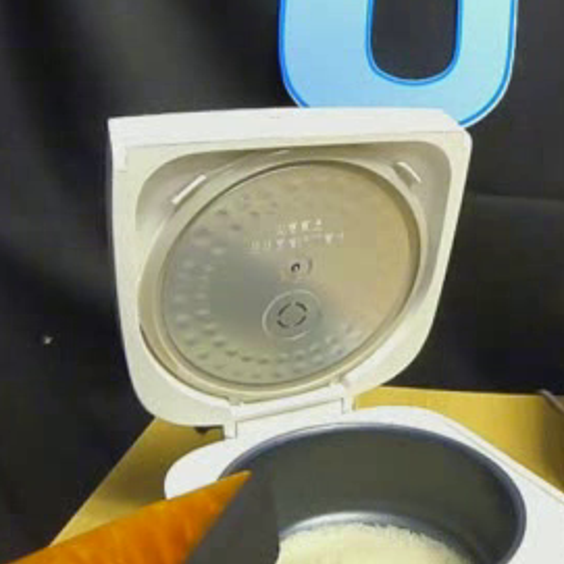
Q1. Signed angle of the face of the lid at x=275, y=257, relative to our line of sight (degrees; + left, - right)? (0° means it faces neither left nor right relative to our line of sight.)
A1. -25

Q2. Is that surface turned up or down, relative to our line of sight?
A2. Down.

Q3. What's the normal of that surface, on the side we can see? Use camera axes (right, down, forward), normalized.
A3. (0.38, 0.52, -0.76)

